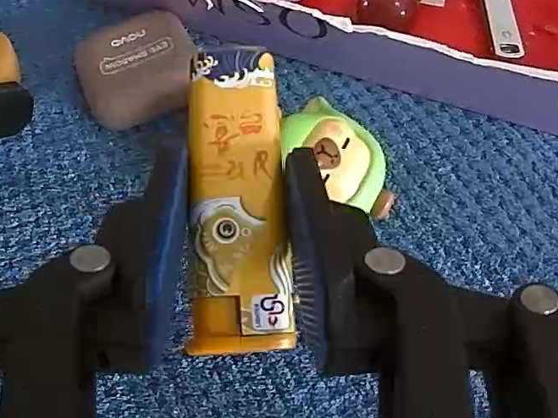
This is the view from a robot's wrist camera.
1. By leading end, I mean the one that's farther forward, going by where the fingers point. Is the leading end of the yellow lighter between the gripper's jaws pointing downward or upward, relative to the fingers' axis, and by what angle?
44 deg up
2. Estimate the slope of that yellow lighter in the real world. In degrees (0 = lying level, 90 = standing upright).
13 deg
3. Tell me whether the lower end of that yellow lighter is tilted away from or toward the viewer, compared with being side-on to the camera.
toward
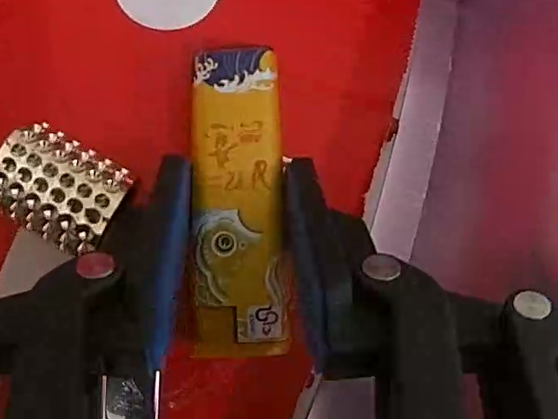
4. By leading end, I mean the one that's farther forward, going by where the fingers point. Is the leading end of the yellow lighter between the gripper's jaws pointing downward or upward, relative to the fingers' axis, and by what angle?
50 deg up
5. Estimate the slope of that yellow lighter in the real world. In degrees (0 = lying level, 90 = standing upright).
2 deg
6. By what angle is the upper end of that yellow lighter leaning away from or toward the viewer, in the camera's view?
7 deg away
